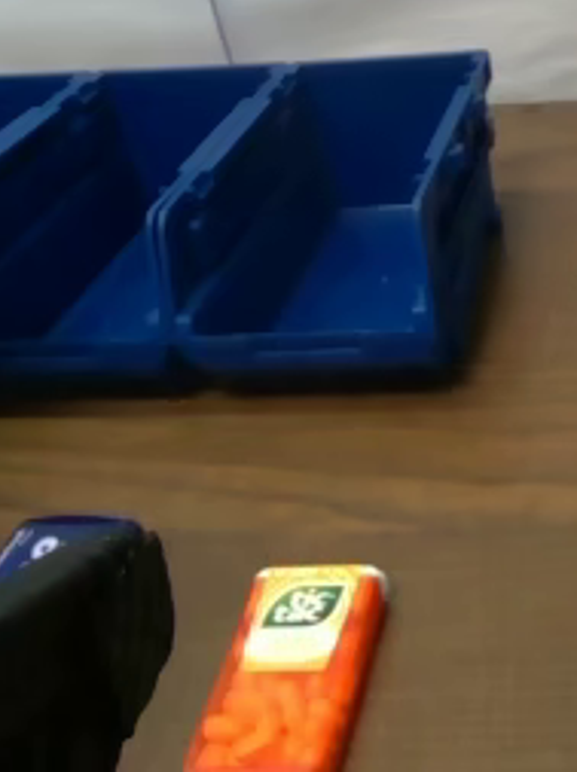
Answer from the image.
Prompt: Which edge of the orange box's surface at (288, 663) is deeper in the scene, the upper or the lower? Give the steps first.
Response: Normal (right, down, forward): (-0.28, -0.75, -0.59)
Result: the upper edge

